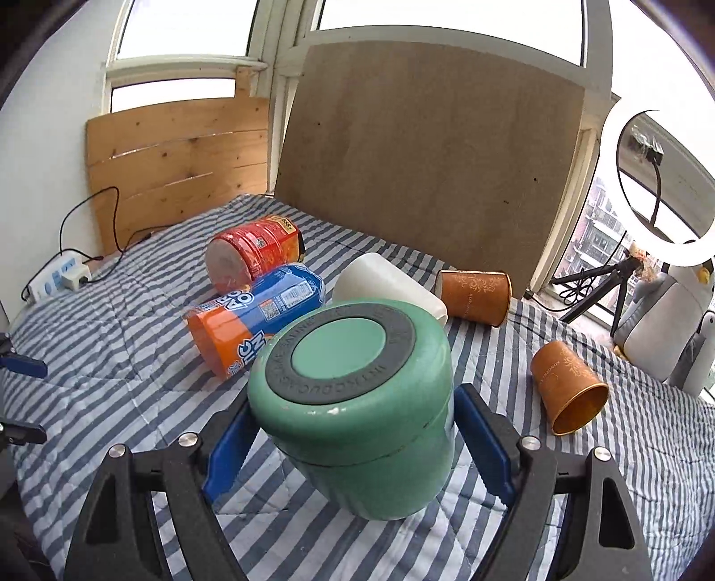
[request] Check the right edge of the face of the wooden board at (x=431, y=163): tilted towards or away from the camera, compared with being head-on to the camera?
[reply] Towards
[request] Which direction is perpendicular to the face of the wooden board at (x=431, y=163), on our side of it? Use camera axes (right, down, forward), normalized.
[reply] [-0.49, 0.29, -0.82]
